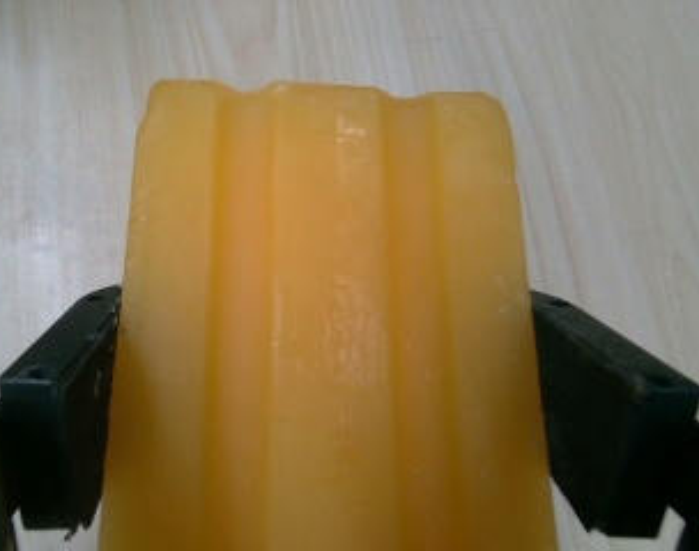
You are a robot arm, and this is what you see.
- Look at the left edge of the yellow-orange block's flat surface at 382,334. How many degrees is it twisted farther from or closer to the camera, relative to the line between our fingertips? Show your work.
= Normal (right, down, forward): [0.17, -0.21, -0.96]
Line between the fingertips: [0.99, 0.01, 0.17]
Result: 1° closer
